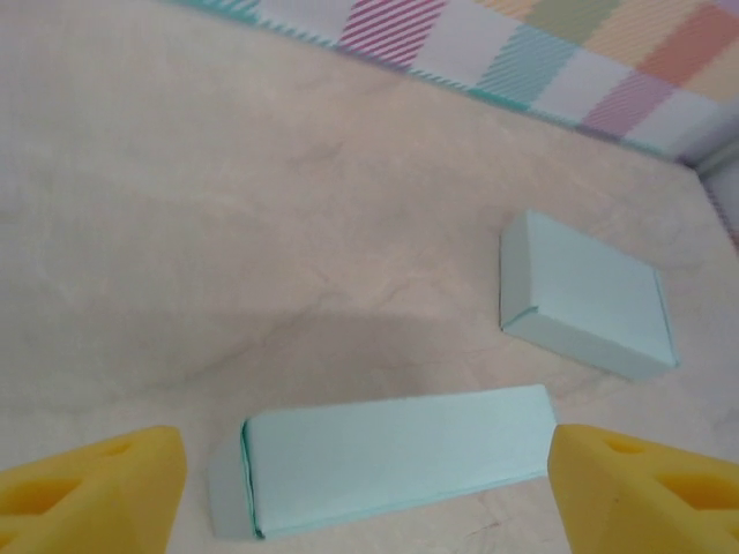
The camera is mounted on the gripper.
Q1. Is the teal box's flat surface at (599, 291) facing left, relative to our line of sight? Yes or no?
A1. No.

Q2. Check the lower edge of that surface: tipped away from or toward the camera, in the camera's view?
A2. Toward the camera.

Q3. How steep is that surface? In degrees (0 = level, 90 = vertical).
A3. 1 degree.

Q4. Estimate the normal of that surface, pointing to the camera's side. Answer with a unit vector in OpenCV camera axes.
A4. [0.39, -0.45, -0.80]

